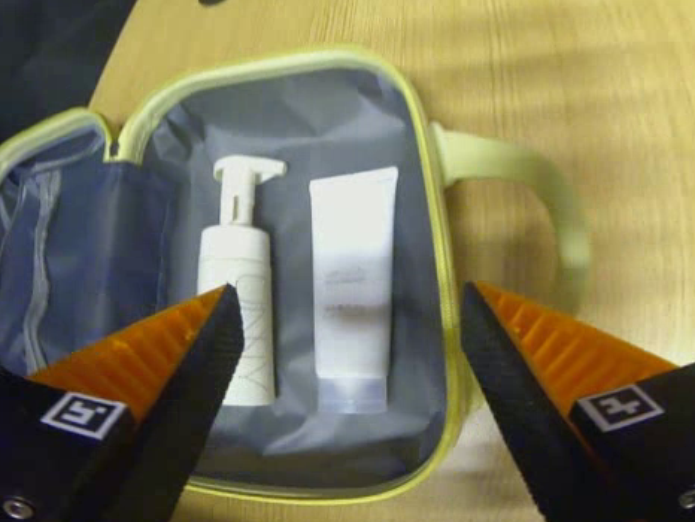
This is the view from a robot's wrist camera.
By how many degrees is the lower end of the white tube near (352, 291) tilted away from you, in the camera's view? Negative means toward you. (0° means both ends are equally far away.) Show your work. Ends: lower (352, 412); upper (352, 168)
Axis, upper to lower (right, down, forward): [0.00, 0.99, -0.14]
Result: -4
